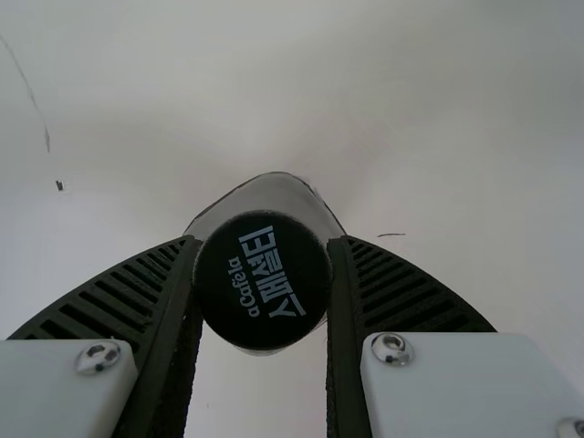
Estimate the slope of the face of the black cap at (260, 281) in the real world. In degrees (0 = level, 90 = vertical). 10 degrees
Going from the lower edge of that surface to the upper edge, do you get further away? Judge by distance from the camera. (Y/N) N
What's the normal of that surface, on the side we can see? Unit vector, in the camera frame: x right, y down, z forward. x=0.03, y=0.10, z=-0.99
